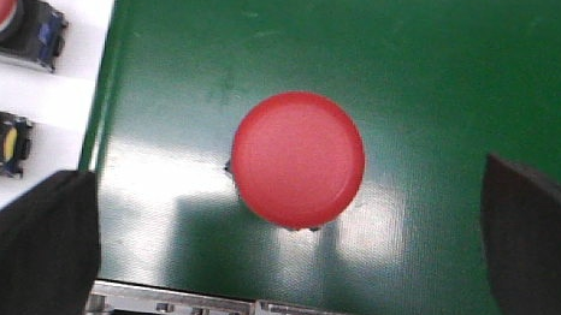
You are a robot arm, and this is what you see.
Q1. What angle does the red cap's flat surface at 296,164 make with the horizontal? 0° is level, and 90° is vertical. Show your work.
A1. Normal (right, down, forward): (-0.01, -0.07, -1.00)
Up: (0.05, -0.06, -1.00)
Result: 4°

